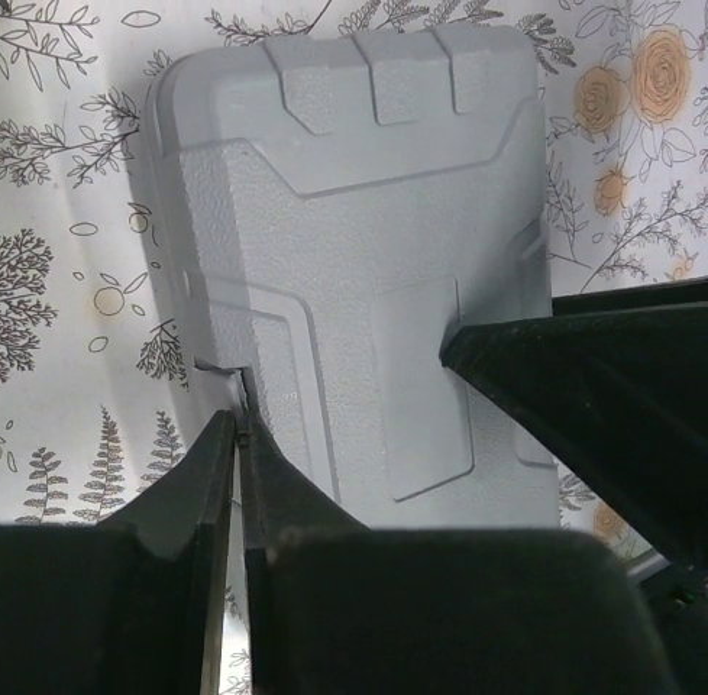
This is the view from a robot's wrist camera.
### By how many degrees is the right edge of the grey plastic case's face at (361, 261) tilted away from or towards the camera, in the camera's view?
33 degrees away

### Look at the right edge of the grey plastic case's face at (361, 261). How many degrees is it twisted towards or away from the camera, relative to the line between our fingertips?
22 degrees away

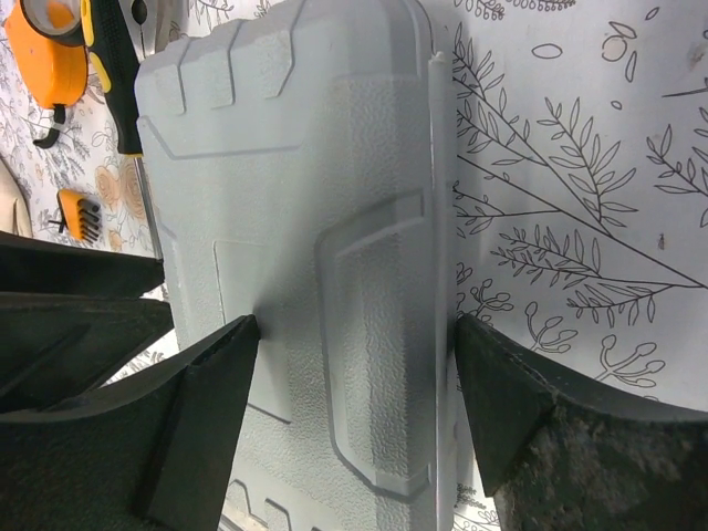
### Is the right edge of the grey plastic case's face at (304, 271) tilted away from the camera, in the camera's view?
no

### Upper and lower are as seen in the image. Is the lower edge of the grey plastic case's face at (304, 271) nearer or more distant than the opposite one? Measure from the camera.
more distant

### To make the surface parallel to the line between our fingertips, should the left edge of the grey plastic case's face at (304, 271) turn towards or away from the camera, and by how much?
turn it 35 degrees towards the camera

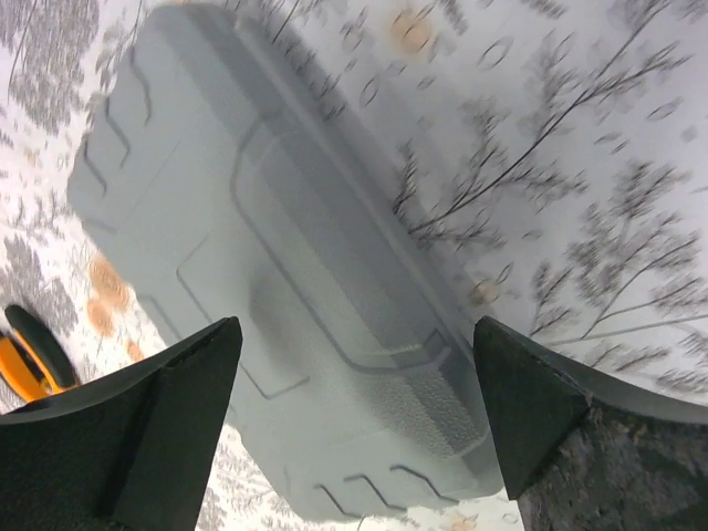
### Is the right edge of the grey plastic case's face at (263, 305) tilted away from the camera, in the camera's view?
no

